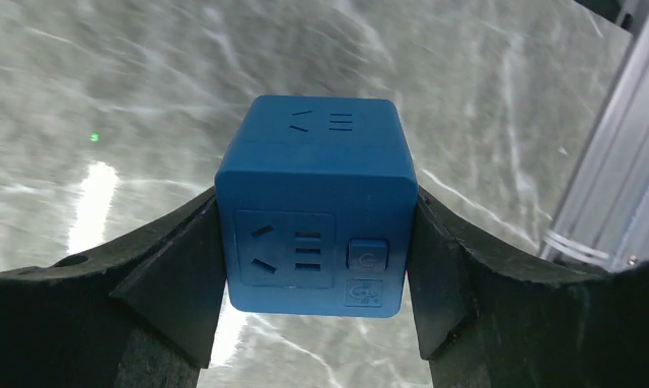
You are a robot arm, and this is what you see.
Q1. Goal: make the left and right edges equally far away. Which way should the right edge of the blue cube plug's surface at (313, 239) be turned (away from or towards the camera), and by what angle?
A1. Turn it 5 degrees away from the camera.

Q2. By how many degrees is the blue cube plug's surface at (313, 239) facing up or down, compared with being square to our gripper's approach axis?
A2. 27 degrees up.

